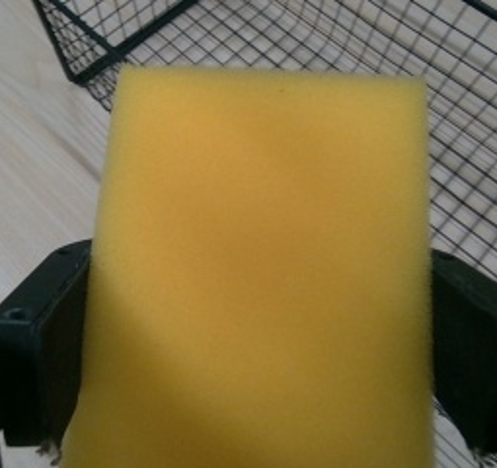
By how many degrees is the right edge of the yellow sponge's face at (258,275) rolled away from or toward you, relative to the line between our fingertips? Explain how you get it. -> Normal (right, down, forward): (0.06, -0.17, -0.98)
Line between the fingertips: (0.99, 0.01, 0.11)
Result: toward me by 3°
